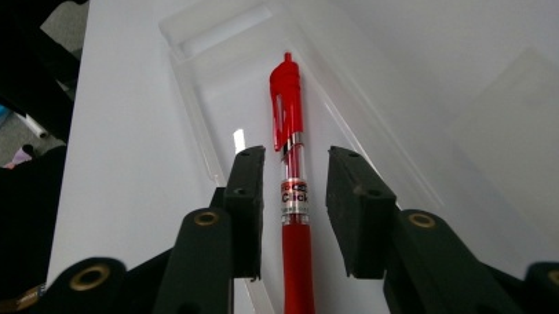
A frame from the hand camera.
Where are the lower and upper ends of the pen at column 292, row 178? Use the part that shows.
column 300, row 313 and column 284, row 53
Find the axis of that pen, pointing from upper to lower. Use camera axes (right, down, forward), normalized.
[0.04, 0.90, -0.44]
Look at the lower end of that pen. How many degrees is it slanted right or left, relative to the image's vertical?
right by 4 degrees
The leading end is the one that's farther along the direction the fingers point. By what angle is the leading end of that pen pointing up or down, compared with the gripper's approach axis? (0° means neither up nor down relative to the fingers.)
up by 44 degrees
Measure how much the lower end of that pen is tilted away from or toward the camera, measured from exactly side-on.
toward by 26 degrees
